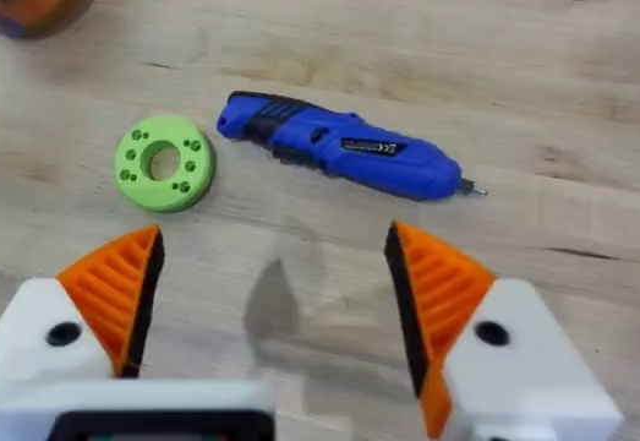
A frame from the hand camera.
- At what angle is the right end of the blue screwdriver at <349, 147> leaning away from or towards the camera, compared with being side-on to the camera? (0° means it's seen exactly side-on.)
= 7° towards the camera
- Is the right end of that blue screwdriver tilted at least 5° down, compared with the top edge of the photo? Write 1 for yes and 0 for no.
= 1
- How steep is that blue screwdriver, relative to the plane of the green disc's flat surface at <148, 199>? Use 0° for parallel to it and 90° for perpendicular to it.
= 2°
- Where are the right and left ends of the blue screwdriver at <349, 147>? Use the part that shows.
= <485, 195> and <223, 104>
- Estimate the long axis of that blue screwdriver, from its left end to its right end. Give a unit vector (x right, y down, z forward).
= (0.92, 0.37, -0.12)
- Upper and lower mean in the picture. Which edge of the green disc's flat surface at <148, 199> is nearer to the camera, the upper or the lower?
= The lower edge
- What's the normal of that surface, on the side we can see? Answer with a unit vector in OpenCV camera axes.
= (-0.03, -0.17, -0.99)
